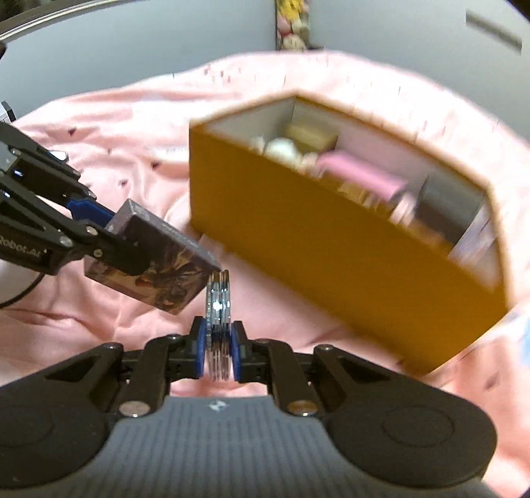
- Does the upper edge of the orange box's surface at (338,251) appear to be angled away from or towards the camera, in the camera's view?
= towards the camera
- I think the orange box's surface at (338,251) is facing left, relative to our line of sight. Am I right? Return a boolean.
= true
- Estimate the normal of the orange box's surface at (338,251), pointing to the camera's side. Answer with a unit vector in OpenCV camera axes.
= [-0.55, 0.56, -0.62]
